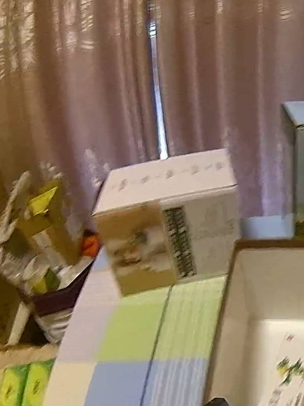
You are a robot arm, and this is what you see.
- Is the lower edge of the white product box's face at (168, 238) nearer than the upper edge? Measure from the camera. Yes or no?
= no
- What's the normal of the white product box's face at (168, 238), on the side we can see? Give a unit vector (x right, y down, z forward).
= x=-0.05, y=0.46, z=-0.88
